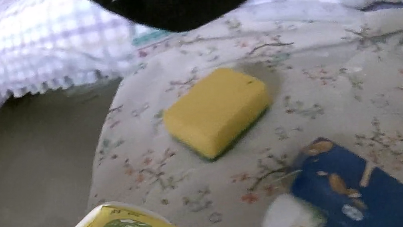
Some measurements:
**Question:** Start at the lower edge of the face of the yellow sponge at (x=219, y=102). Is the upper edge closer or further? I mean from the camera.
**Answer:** Further.

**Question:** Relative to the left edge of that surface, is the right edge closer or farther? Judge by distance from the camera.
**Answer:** Closer.

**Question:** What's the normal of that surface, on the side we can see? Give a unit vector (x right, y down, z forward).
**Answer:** [-0.21, -0.69, -0.69]

